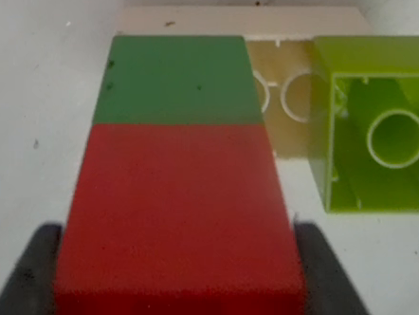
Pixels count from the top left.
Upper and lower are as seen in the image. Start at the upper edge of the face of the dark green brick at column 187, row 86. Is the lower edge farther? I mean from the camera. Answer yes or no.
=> No
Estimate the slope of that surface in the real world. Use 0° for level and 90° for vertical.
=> 89°
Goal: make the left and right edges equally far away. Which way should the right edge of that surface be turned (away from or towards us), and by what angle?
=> Turn it 2° towards us
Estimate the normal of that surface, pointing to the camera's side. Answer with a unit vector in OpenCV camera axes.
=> [0.03, -0.83, -0.56]
